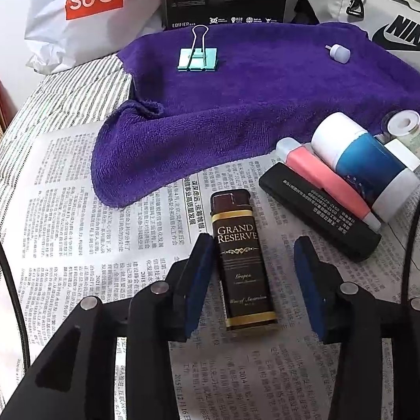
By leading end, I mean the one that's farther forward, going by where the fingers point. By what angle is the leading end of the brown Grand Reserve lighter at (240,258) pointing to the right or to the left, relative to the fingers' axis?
11 deg to the left.
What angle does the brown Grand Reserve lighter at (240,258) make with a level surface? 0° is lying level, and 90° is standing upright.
4 deg.
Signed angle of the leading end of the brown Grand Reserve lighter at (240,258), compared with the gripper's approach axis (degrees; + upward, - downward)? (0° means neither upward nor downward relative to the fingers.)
34
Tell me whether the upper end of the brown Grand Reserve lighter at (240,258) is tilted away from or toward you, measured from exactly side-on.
Away from me.
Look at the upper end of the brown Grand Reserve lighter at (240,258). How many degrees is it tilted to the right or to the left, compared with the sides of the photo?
9 deg to the left.
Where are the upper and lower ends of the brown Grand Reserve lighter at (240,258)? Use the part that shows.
(230,189) and (251,327)
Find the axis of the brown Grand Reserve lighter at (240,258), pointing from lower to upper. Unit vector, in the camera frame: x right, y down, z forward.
(-0.05, -0.82, 0.57)
